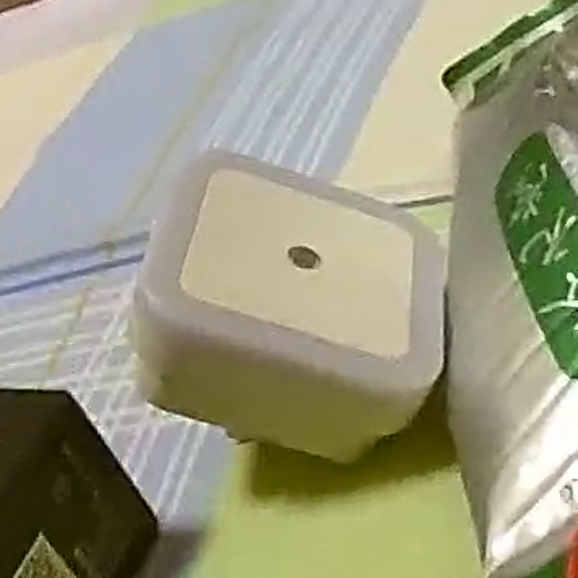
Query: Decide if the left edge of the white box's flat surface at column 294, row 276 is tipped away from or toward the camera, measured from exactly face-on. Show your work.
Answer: Normal (right, down, forward): x=0.31, y=-0.75, z=-0.58
Result: Toward the camera
